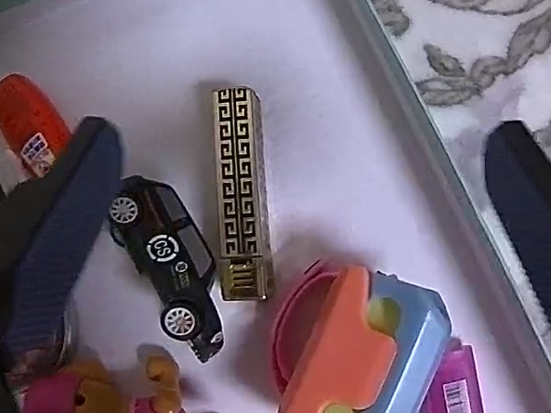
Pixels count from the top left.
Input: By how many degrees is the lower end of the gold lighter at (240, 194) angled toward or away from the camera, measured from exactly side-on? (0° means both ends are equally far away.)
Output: 8° toward
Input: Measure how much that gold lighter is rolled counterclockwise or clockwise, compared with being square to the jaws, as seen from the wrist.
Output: 7° counterclockwise
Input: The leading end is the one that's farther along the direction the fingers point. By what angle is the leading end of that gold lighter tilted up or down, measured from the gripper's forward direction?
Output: 46° up
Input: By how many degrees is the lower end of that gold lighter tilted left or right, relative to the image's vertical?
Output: 4° right
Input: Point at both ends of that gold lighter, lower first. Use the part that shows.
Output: (248, 300) and (234, 86)
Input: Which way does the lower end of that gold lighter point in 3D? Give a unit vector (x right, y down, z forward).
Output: (0.08, 0.99, -0.11)
